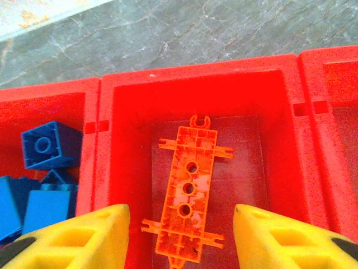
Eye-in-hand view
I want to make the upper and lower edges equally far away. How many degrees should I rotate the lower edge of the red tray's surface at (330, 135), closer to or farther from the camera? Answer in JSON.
{"turn": "farther", "degrees": 15}
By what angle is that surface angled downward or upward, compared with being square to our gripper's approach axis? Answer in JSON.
{"direction": "up", "degrees": 41}
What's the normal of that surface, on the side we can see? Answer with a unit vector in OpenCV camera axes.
(-0.16, -0.24, -0.96)
